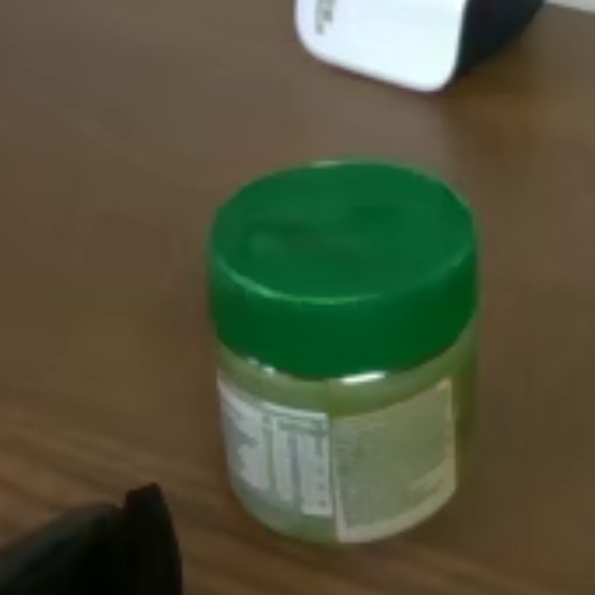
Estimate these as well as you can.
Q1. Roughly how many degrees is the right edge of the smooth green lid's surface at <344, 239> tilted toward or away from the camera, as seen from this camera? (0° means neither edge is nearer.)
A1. Toward the camera by 4 degrees

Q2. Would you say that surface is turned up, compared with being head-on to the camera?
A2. Yes

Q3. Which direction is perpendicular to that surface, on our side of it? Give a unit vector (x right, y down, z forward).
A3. x=-0.07, y=-0.77, z=-0.63

